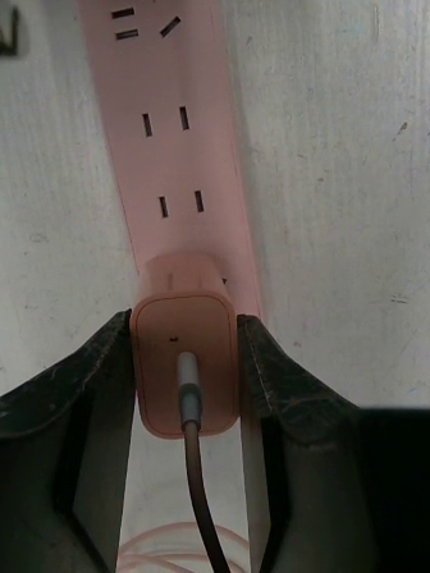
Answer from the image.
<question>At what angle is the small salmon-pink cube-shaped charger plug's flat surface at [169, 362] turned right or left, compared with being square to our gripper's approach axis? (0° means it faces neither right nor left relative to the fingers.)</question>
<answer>0°</answer>
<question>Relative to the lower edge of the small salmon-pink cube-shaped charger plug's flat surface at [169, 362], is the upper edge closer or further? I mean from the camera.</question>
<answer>Closer</answer>
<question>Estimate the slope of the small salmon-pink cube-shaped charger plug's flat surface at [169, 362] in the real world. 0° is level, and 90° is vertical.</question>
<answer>9°</answer>
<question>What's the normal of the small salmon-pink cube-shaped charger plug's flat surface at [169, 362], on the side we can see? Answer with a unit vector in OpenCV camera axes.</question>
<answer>[0.01, 0.25, -0.97]</answer>
